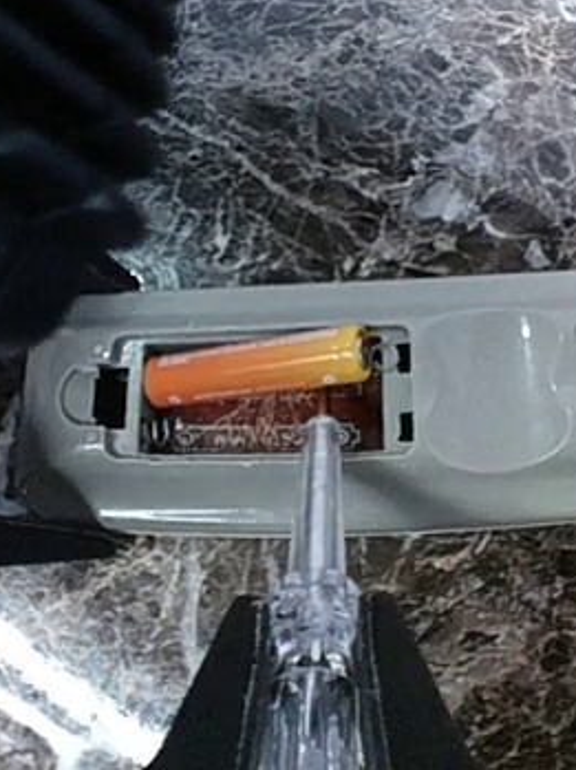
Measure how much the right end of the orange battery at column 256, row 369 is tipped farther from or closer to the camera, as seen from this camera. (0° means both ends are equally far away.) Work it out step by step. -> Ends: right column 369, row 352; left column 143, row 384
Axis, left to right (right, down, forward): [0.94, -0.13, -0.31]
Result: closer to the camera by 21 degrees
